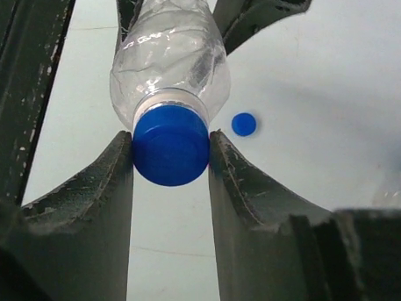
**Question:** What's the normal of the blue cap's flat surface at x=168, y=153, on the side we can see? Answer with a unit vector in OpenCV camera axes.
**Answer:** x=0.11, y=0.45, z=-0.88

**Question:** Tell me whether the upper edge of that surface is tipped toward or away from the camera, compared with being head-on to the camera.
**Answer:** toward the camera

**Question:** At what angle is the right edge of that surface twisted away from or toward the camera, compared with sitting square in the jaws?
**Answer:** 3° away from the camera

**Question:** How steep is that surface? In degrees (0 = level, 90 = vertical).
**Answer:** 33°

